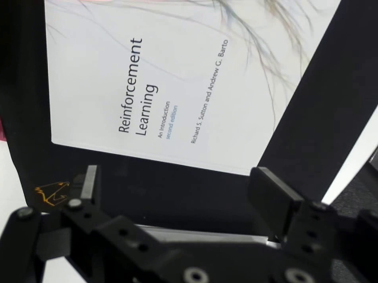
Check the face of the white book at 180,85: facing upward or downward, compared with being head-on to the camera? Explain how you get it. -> Normal (right, down, forward): [0.07, 0.54, -0.84]
Result: Downward
